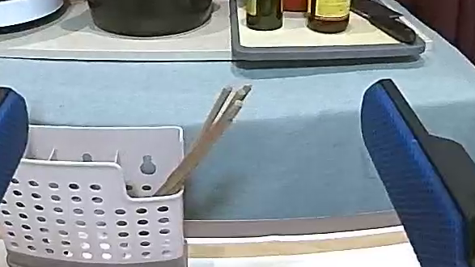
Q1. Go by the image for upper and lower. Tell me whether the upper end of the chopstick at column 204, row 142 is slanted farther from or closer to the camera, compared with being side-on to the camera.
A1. Closer.

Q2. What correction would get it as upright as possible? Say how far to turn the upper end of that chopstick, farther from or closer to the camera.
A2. Turn it farther from the camera by 22 deg.

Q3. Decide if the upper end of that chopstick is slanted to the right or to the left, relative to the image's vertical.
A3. Right.

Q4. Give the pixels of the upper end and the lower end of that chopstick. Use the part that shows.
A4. column 247, row 83 and column 161, row 199

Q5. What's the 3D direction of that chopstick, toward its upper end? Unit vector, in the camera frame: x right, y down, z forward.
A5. [0.44, -0.58, -0.69]

